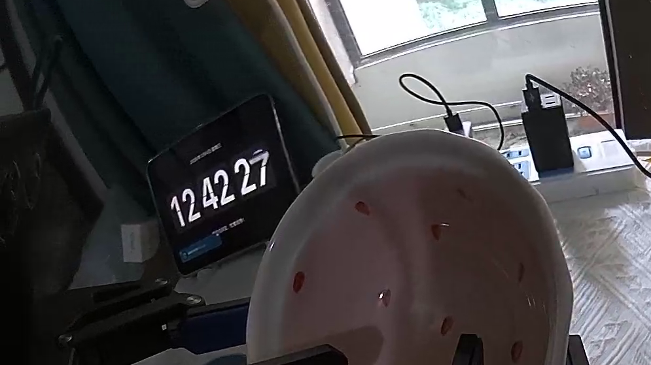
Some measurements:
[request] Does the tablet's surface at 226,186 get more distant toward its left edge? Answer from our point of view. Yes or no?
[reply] yes
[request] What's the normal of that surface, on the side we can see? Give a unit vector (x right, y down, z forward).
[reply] x=-0.35, y=0.09, z=-0.93
